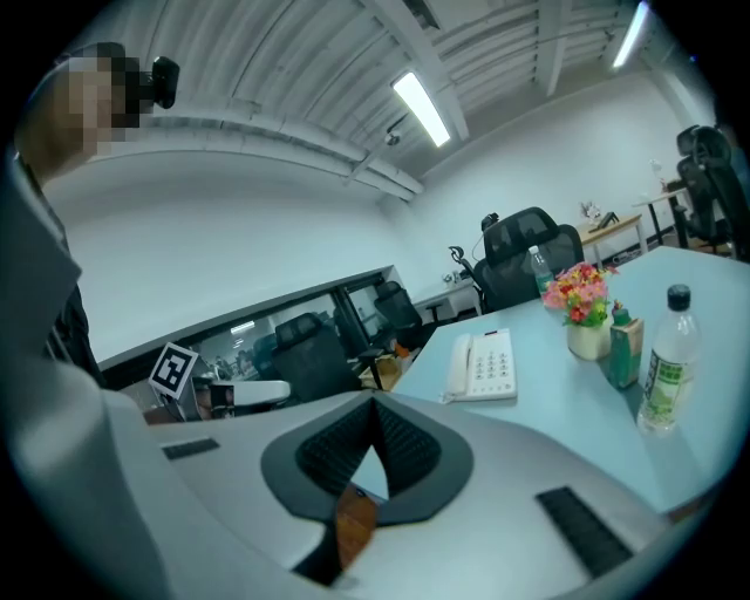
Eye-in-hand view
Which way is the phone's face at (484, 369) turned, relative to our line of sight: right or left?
Left

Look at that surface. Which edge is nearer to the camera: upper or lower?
Lower

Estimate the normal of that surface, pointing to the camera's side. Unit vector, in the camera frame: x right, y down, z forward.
[-0.56, -0.79, -0.25]

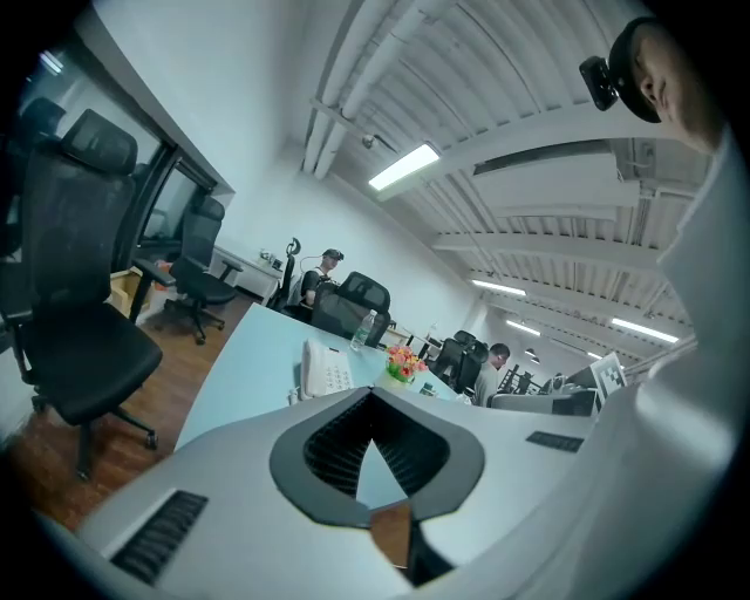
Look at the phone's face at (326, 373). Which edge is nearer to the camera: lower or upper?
Lower

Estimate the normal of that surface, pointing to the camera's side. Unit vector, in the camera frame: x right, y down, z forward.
[0.57, -0.78, -0.26]

